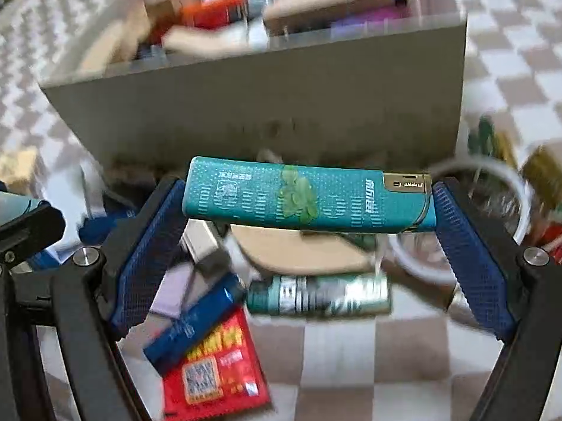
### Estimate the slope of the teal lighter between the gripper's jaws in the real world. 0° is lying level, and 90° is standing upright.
15 deg

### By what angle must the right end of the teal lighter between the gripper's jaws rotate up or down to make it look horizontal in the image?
Turn it up by 3 deg

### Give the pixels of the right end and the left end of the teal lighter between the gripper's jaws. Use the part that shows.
(x=436, y=202) and (x=177, y=190)

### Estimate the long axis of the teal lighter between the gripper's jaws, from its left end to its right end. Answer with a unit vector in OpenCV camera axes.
(1.00, 0.05, 0.00)

